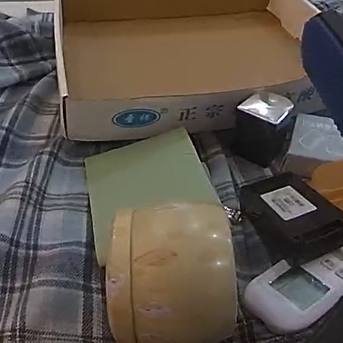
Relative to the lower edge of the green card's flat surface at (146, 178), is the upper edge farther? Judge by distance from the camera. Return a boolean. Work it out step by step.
Normal (right, down, forward): [-0.26, -0.69, -0.67]
Result: True
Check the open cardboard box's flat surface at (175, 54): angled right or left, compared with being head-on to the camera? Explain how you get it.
Normal (right, down, forward): [0.10, -0.68, -0.73]
Result: Right
